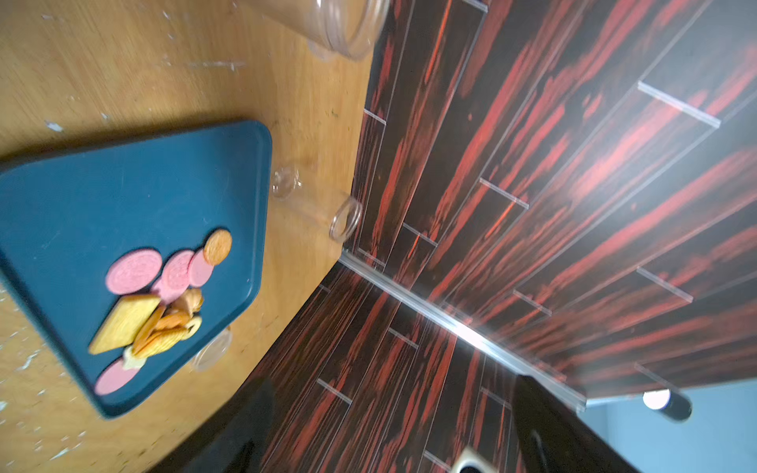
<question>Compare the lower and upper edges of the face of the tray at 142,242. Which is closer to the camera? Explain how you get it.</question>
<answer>Normal (right, down, forward): x=0.87, y=0.48, z=-0.14
Result: Upper</answer>
